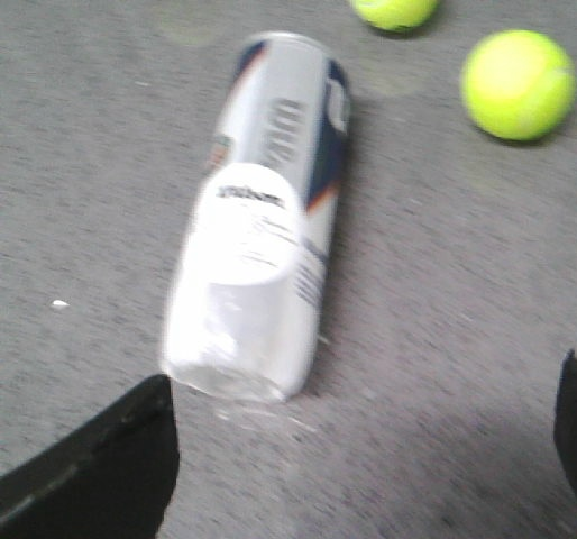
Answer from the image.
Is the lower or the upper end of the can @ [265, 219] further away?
Upper
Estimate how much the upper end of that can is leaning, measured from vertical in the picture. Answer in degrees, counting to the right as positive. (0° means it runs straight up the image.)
8
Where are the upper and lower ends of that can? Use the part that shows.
[290, 33] and [239, 399]
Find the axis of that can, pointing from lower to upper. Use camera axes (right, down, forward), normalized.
x=0.10, y=-0.91, z=0.41
